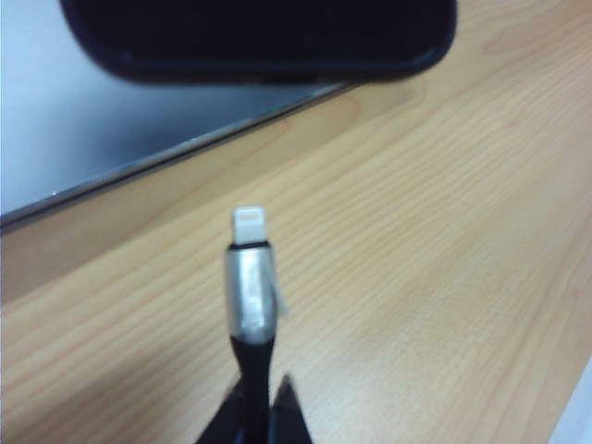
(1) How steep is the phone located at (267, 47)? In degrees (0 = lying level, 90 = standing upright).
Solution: 12 degrees
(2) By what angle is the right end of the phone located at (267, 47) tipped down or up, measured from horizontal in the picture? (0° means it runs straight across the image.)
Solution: 1 degree up
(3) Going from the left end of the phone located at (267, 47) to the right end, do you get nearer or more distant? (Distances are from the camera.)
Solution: More distant
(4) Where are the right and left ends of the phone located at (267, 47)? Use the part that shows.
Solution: (453, 45) and (69, 49)
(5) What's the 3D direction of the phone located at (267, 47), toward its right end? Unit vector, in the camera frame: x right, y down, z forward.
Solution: (0.94, -0.14, 0.30)
